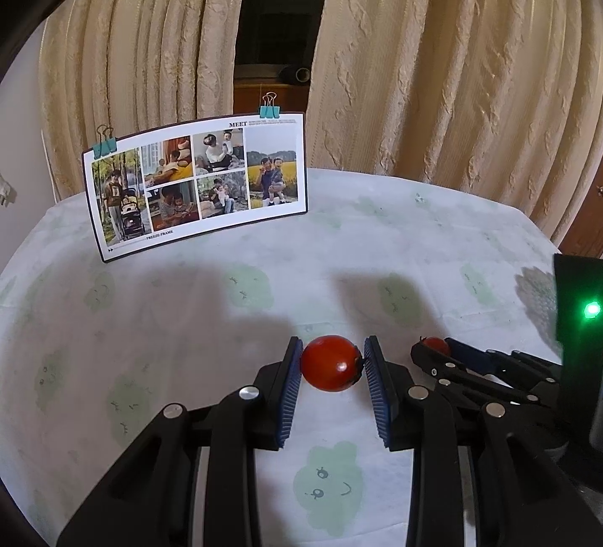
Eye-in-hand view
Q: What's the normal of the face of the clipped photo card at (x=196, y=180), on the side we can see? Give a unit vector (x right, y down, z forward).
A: x=0.41, y=0.39, z=-0.82
